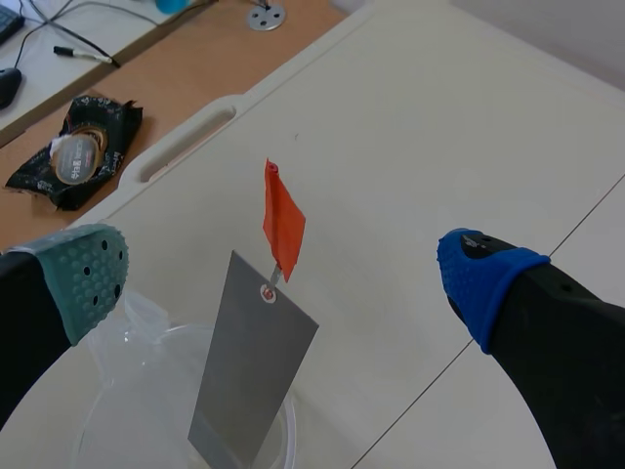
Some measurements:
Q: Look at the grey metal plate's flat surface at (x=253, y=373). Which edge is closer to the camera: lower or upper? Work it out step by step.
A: Normal (right, down, forward): [-0.55, 0.34, -0.77]
Result: Upper.
